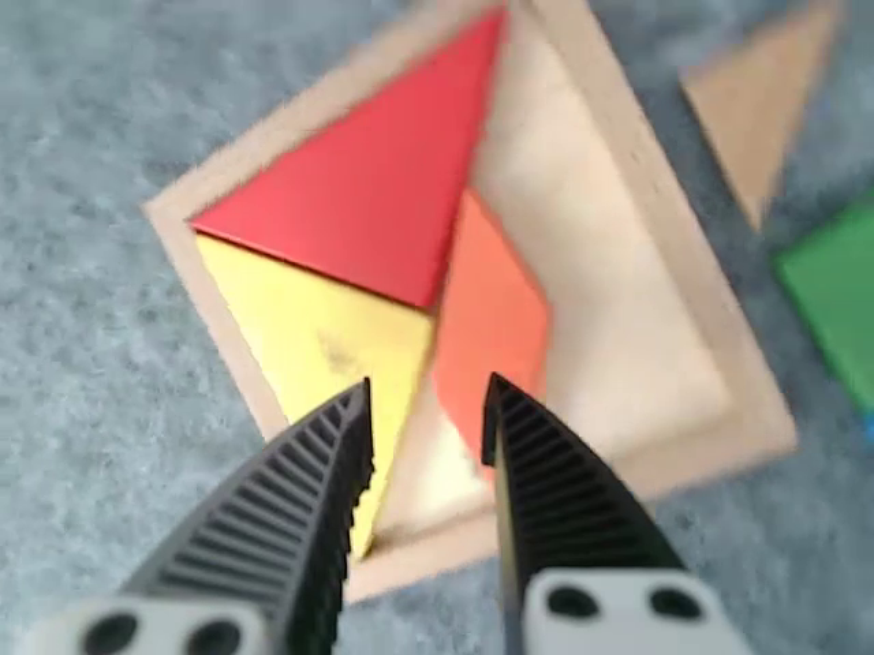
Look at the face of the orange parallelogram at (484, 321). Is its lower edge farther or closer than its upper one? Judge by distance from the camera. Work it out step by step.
Normal (right, down, forward): [-0.23, 0.16, -0.96]
Result: farther

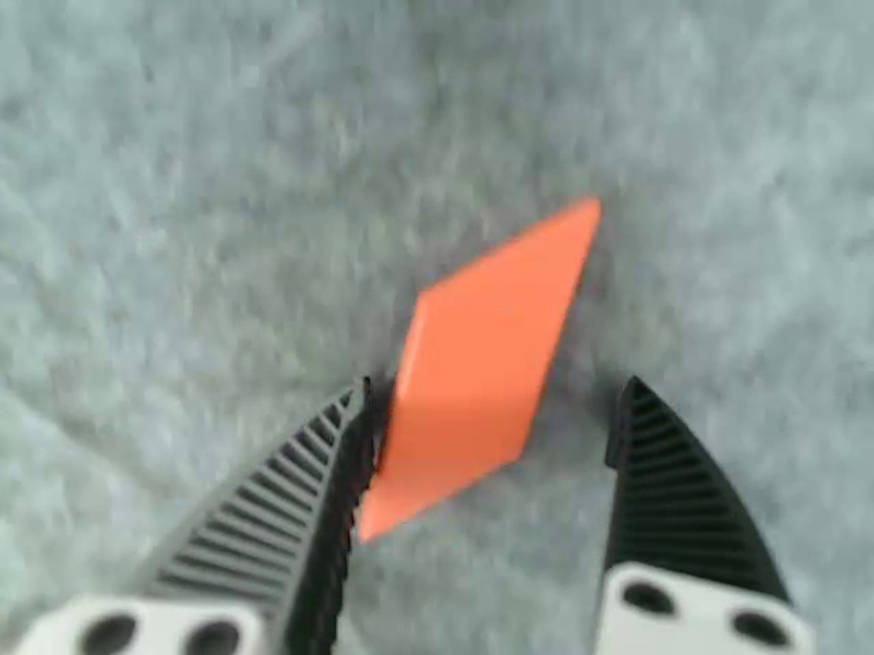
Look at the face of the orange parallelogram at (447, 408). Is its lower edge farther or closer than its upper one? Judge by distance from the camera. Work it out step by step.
Normal (right, down, forward): [0.04, 0.30, -0.95]
Result: farther

